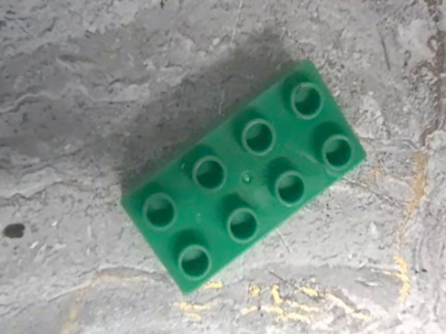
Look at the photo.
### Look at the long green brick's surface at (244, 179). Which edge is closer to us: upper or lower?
the upper edge

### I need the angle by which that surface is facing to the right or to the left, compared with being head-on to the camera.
9 degrees to the right

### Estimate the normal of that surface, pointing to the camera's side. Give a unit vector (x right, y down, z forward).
(0.12, 0.13, -0.98)

